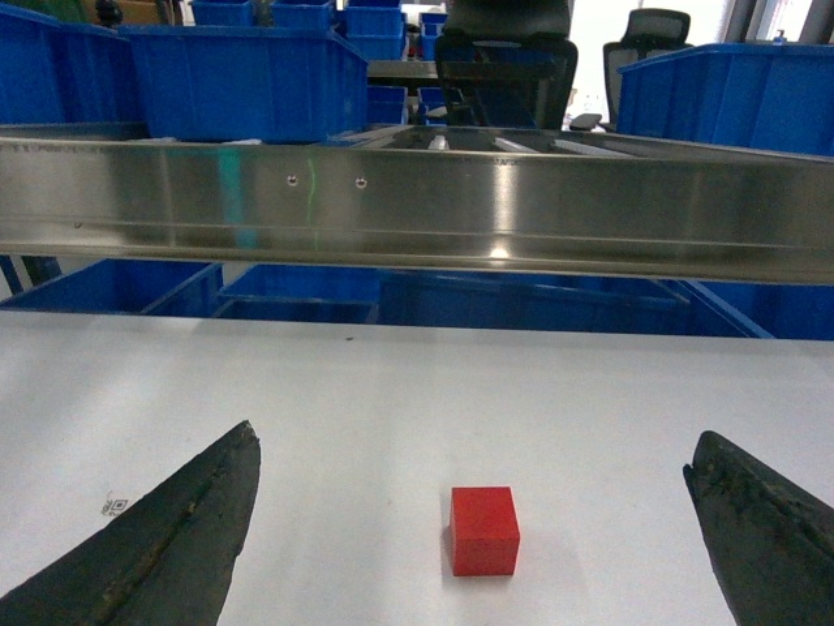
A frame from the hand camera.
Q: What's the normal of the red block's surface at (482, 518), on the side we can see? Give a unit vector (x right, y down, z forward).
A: (-0.02, -0.88, -0.47)
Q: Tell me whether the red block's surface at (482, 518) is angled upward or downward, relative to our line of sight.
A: Upward.
